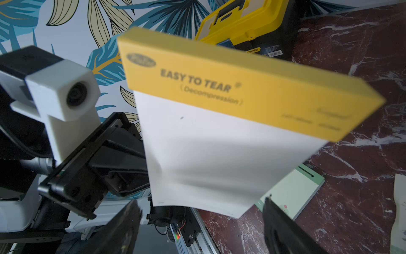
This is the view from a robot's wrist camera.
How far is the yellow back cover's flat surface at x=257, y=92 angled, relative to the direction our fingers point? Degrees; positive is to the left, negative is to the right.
12
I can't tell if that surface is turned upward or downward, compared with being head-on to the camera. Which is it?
Downward.
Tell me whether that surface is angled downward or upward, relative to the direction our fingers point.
Downward.
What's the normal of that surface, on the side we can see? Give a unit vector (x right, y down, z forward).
x=-0.18, y=0.71, z=-0.68
